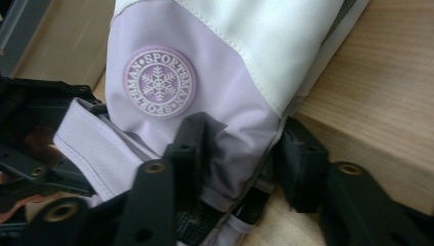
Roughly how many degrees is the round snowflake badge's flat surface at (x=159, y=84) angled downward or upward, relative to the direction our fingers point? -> upward by 3°
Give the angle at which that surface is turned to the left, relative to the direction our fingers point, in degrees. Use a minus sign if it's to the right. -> 1
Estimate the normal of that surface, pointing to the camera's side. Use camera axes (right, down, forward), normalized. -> x=-0.01, y=0.26, z=-0.97
